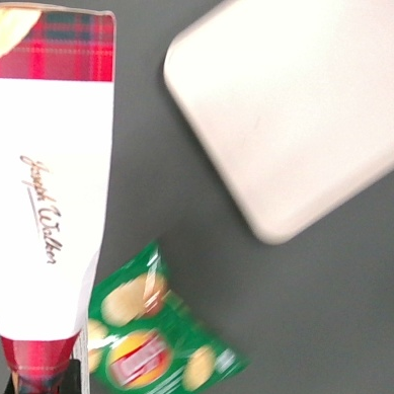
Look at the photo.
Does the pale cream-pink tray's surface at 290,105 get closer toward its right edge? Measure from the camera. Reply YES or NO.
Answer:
NO
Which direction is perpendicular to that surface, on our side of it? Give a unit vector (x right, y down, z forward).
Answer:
(0.30, 0.09, -0.95)
